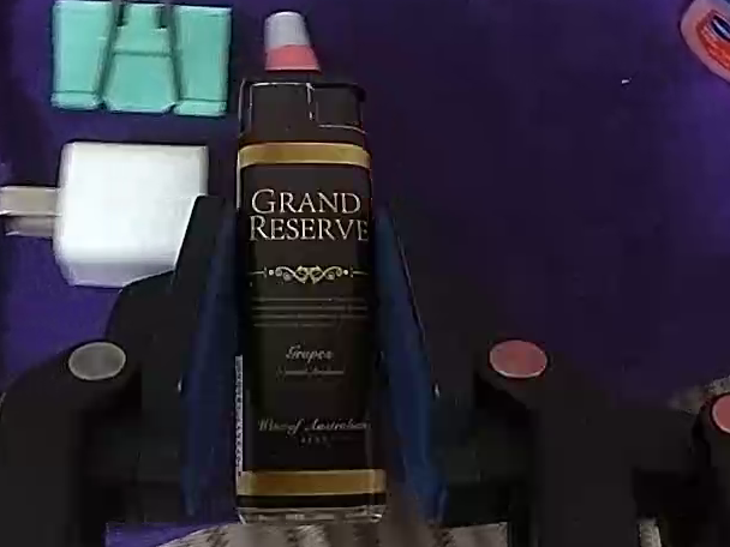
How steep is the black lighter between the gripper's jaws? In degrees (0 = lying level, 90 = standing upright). 4°
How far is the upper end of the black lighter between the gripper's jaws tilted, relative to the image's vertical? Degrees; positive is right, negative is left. 0
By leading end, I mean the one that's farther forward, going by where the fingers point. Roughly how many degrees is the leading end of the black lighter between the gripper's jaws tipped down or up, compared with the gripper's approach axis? up by 44°
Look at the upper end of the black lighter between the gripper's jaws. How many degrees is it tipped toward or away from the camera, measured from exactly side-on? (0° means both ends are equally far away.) away by 11°
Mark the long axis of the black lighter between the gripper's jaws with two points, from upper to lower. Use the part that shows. (305, 72) and (307, 520)
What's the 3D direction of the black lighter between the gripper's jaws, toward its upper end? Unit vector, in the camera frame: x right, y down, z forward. x=-0.03, y=-0.98, z=0.20
